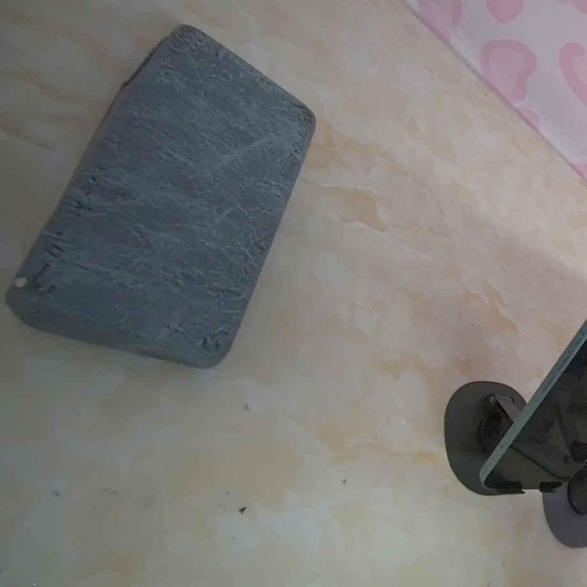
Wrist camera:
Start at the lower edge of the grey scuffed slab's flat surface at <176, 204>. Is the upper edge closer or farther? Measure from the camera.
farther
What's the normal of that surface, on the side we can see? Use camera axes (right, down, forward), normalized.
(0.33, -0.37, -0.87)
